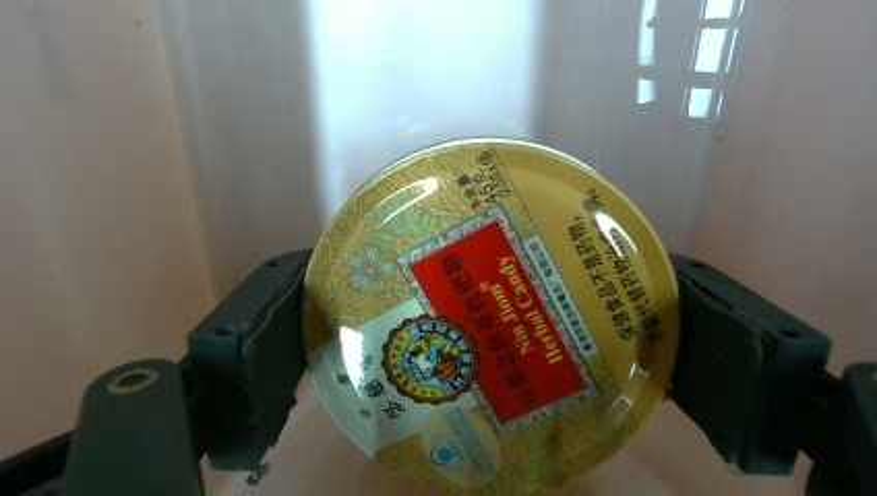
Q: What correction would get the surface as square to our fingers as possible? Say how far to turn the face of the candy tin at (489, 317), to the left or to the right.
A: turn it 5° right
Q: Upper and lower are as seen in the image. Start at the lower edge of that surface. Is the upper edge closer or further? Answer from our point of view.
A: closer
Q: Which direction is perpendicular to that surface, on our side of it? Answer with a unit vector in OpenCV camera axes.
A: x=-0.08, y=0.22, z=-0.97
